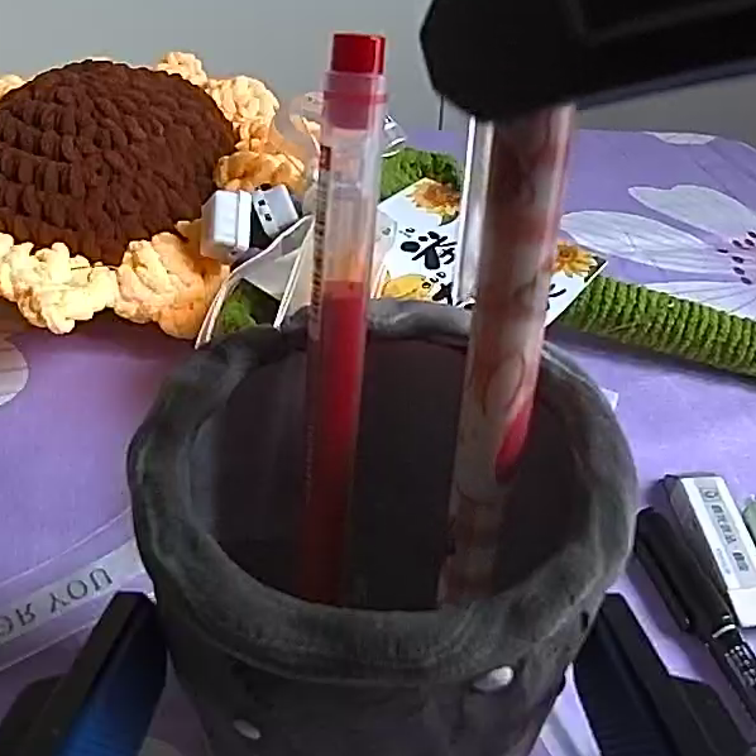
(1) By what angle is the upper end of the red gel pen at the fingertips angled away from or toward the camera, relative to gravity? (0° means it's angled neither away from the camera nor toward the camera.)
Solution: Away from the camera by 25 deg.
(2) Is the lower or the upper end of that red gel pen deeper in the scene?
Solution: The lower end.
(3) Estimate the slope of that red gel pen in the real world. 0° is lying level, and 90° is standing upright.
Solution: 65 deg.
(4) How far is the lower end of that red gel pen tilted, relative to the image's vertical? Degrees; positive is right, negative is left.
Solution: -3
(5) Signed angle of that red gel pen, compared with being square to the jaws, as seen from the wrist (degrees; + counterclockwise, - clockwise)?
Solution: -3
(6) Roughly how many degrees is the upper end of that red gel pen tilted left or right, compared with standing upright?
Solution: Right by 3 deg.
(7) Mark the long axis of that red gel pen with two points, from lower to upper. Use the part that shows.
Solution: 323,602 and 358,33
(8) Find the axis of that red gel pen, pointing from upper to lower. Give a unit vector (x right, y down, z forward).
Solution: x=-0.07, y=0.98, z=0.21
